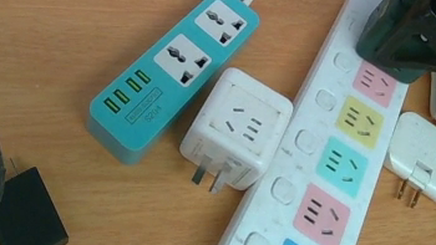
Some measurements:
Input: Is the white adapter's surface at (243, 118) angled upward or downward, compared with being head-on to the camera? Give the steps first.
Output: Normal (right, down, forward): [0.25, -0.35, -0.90]
Result: Upward
